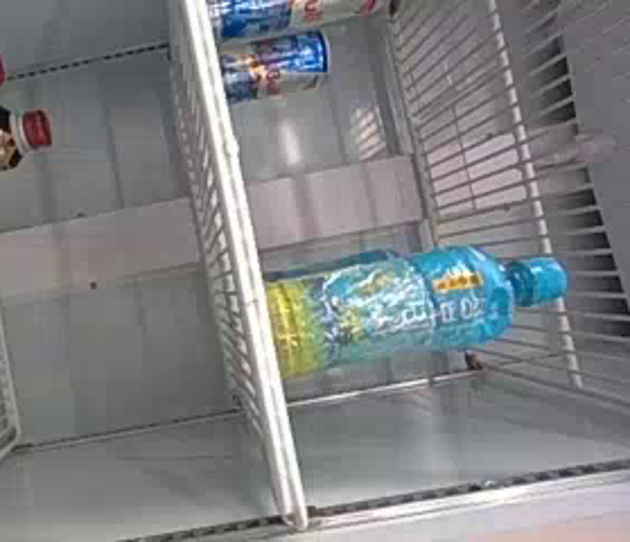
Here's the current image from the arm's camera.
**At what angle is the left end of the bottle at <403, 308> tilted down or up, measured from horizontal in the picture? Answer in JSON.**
{"direction": "down", "degrees": 11}

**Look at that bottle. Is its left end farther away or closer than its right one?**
closer

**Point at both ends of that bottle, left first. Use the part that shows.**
<272, 332> and <567, 277>

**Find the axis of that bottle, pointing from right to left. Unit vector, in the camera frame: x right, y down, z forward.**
x=-0.95, y=0.19, z=-0.26

